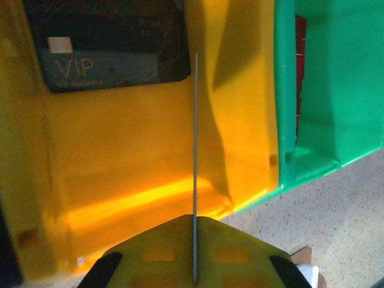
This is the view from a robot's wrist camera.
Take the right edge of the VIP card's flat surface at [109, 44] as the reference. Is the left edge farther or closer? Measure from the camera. Closer.
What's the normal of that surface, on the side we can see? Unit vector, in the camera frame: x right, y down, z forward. (0.47, 0.18, -0.87)
